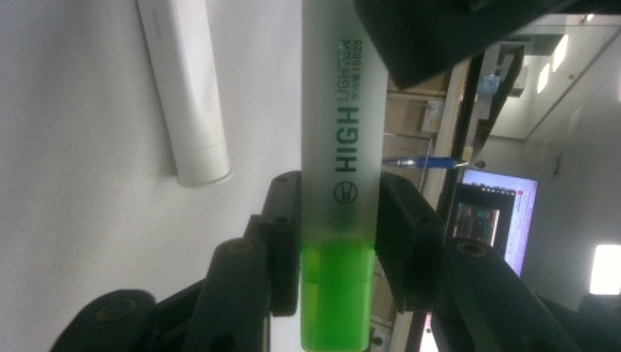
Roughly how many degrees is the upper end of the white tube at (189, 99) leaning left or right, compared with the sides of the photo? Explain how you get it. Ends: upper (173, 0); lower (204, 185)
Result: Left by 10 degrees
